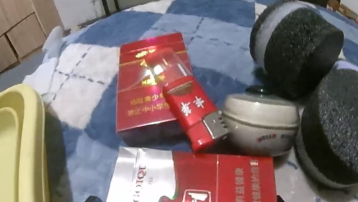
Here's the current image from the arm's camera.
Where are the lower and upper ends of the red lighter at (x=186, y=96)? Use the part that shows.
(x=214, y=144) and (x=156, y=49)
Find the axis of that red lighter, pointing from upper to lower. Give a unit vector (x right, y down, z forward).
(0.39, 0.70, -0.60)
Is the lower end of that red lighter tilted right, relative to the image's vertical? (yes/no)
Yes.
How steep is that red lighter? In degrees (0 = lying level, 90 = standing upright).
2 degrees.
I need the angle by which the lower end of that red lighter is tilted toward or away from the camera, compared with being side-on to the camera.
Toward the camera by 41 degrees.
